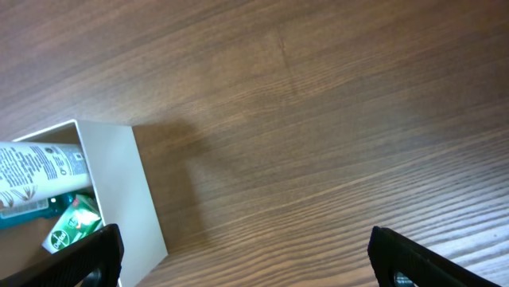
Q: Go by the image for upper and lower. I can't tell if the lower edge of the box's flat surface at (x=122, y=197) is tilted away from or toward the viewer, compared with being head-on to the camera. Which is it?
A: toward the viewer
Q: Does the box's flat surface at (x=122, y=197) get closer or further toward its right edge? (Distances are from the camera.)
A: further
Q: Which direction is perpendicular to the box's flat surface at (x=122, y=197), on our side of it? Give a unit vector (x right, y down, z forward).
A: (0.95, -0.29, -0.07)
